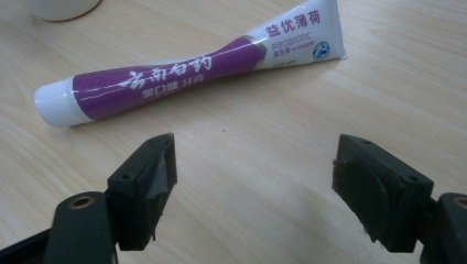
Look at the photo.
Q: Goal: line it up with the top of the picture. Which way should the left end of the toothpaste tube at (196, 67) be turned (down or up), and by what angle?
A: turn it up by 16 degrees
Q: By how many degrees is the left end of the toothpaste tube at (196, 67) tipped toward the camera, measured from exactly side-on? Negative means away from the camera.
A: 4
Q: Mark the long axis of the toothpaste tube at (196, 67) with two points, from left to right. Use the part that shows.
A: (39, 113) and (341, 25)
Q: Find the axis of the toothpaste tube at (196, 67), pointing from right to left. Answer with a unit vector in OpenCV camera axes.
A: x=-0.94, y=0.31, z=-0.11
